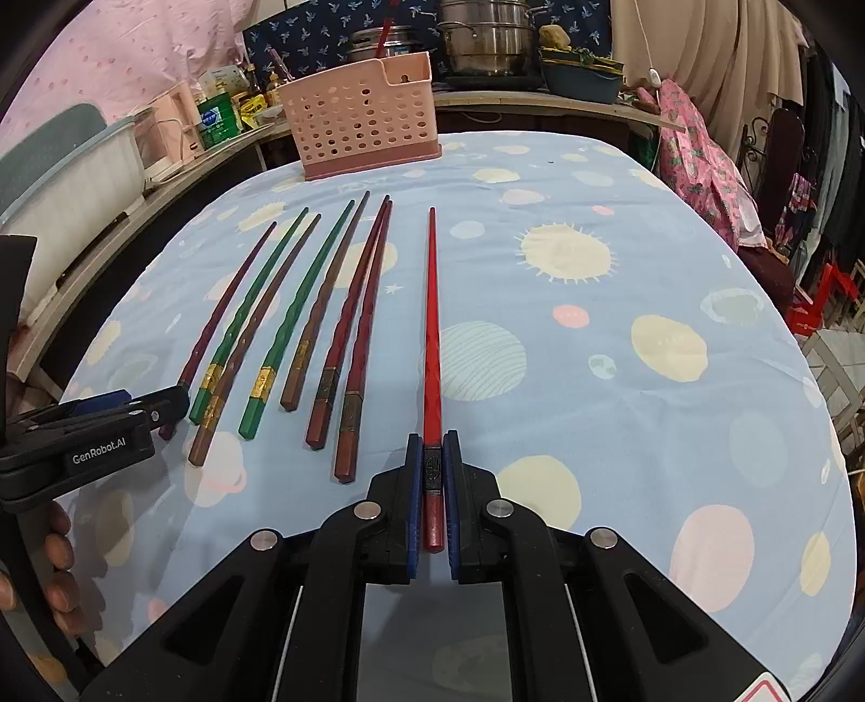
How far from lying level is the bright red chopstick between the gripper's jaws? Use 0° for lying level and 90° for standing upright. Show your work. Ends: lower column 434, row 552; upper column 431, row 208
Axis, upper to lower (right, down, forward): x=0.00, y=0.73, z=-0.68
Up: x=-0.13, y=-0.64, z=-0.76
Result: 3°.
